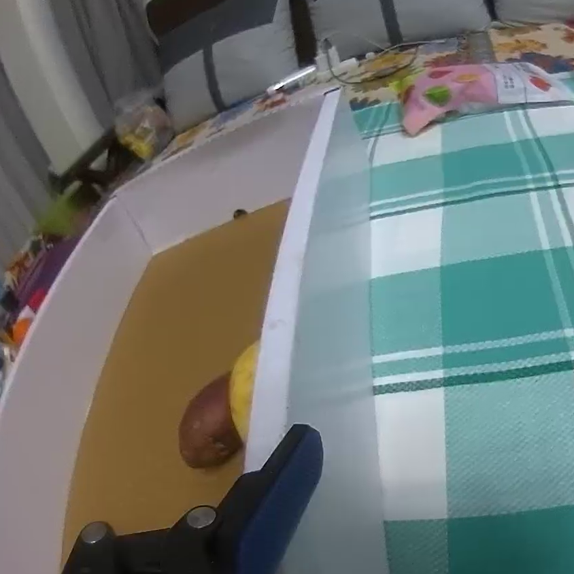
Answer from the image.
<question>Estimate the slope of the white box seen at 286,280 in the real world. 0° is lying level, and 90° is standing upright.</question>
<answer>0°</answer>
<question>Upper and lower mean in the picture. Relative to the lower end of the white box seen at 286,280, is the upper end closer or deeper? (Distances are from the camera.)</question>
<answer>Deeper</answer>
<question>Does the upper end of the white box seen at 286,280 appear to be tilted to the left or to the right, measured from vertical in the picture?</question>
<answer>Right</answer>
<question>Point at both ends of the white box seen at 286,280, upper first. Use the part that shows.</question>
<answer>335,91 and 263,474</answer>
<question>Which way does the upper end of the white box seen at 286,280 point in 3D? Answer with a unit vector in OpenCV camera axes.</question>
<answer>[0.12, -0.70, 0.71]</answer>
